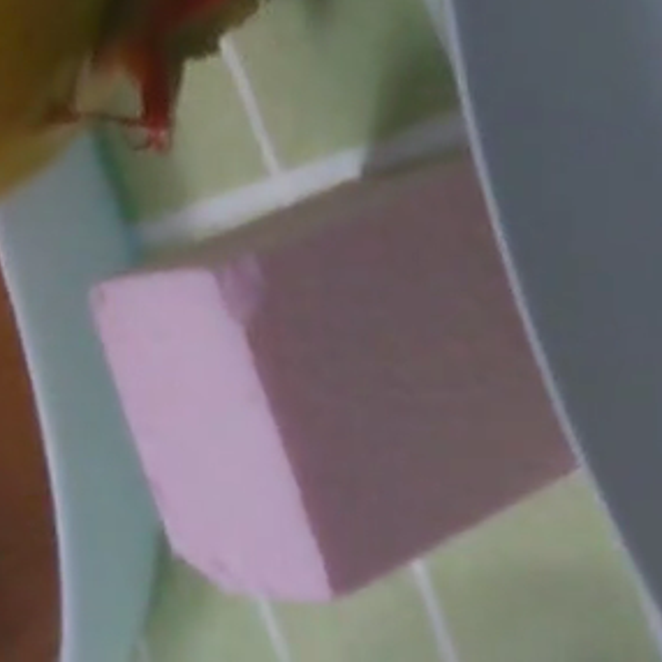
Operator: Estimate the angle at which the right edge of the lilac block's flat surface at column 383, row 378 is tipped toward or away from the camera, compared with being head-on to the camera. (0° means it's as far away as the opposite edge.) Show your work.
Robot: Normal (right, down, forward): [0.46, -0.01, -0.89]
Result: 29 degrees away from the camera
